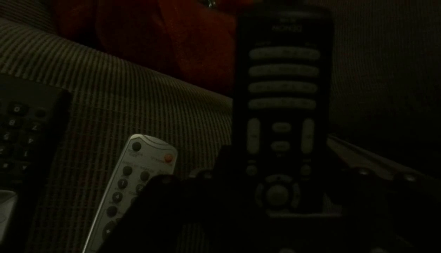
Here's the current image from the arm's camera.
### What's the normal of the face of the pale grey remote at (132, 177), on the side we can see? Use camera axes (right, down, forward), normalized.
(0.47, -0.30, -0.83)

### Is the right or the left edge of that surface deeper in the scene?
Right

